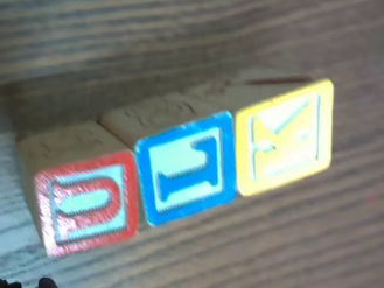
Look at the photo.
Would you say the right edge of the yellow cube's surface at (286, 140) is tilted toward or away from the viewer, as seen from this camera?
Away
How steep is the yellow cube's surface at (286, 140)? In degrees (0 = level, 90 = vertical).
2°
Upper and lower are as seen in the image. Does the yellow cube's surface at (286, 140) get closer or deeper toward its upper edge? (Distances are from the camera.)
Closer
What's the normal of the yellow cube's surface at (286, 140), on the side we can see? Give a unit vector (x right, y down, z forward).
[0.53, 0.30, -0.80]
